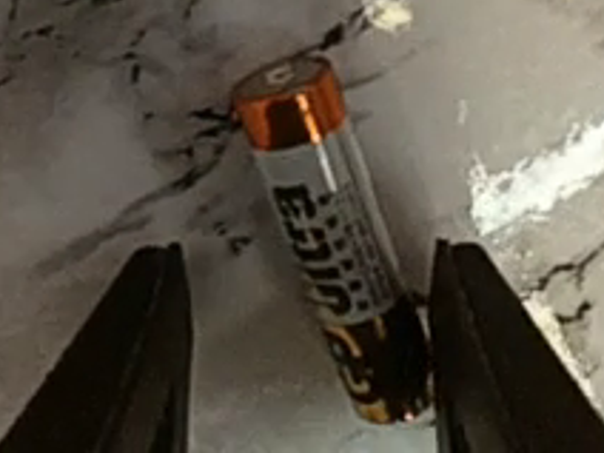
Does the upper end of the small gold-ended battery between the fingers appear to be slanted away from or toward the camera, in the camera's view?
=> Toward
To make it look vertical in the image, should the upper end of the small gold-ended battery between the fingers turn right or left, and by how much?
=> Turn it 20° right
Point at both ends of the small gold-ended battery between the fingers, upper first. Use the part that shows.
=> [276, 63] and [406, 420]
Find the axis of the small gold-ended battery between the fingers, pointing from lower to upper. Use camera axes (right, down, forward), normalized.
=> [-0.30, -0.83, -0.47]
